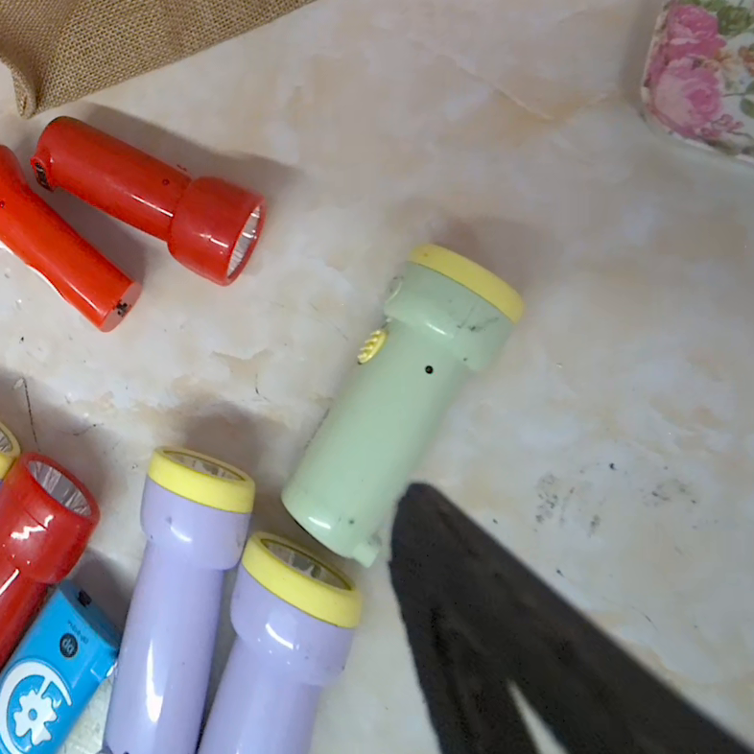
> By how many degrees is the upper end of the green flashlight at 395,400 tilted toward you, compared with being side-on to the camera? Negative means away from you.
0
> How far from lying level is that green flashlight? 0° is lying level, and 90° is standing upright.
5 degrees.
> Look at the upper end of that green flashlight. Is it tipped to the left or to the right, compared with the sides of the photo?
Right.
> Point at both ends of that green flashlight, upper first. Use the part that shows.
477,264 and 313,537
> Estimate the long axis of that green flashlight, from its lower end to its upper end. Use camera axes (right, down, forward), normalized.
(0.54, -0.84, 0.02)
